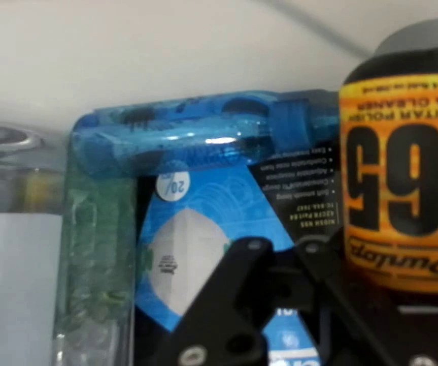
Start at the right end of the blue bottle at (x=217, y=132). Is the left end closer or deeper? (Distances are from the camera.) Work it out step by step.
Ends: left (x=72, y=152); right (x=338, y=115)
Axis, right to left (right, down, forward): (-0.92, 0.12, 0.38)
Result: Deeper.
